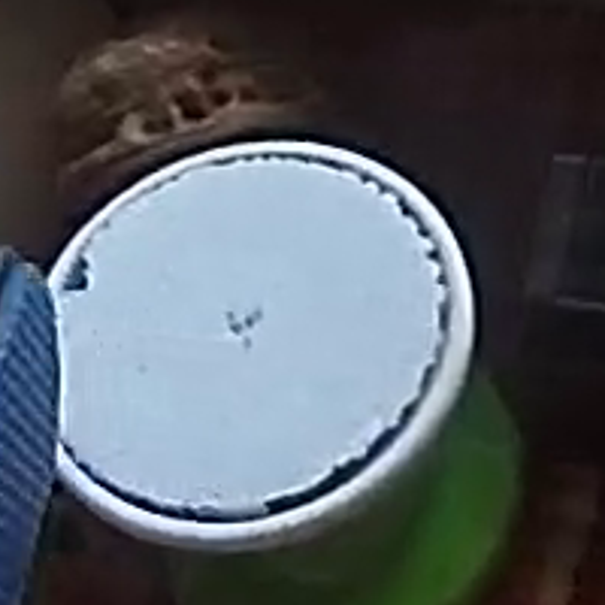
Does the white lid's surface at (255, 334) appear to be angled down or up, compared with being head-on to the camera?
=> Up.
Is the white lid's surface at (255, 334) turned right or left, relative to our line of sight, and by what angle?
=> Left by 16°.
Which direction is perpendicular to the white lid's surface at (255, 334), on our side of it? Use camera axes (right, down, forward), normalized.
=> [-0.23, -0.48, -0.85]
